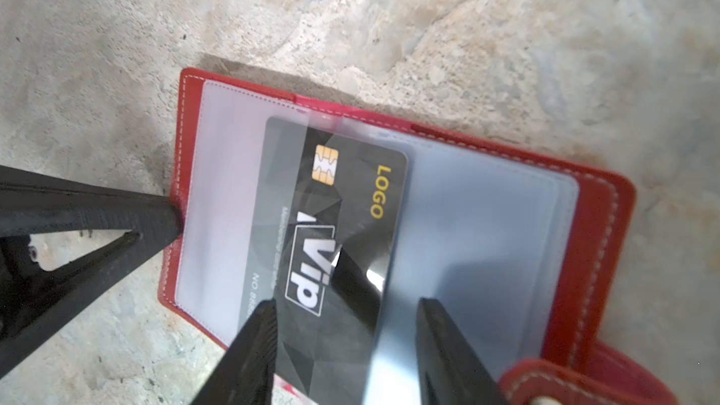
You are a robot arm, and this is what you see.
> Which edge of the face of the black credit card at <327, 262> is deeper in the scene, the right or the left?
left
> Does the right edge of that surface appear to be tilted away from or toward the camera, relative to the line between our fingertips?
toward
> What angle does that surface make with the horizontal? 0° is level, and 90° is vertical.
1 degree
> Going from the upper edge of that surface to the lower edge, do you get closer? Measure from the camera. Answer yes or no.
no
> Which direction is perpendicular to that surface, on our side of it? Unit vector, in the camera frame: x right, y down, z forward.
x=-0.41, y=0.18, z=-0.89
